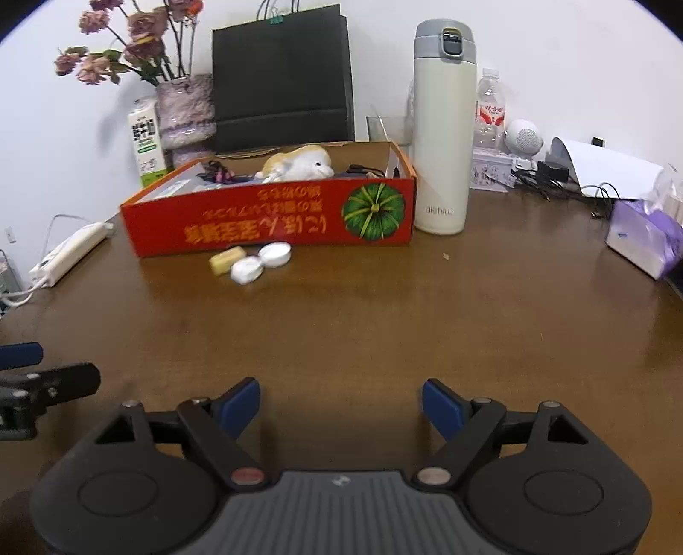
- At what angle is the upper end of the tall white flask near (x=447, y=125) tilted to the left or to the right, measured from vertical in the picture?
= 2° to the right
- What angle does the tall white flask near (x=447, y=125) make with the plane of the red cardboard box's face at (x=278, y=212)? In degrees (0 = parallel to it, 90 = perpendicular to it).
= 3°
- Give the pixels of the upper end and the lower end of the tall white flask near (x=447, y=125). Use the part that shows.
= (x=445, y=19) and (x=439, y=234)
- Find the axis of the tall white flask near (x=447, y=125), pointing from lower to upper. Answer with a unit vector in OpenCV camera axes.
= x=-0.06, y=-0.84, z=-0.54
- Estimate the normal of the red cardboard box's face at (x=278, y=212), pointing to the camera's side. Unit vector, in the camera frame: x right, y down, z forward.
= x=-0.04, y=0.59, z=-0.81
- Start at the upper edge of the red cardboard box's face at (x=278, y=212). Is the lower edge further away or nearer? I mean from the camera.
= Further away
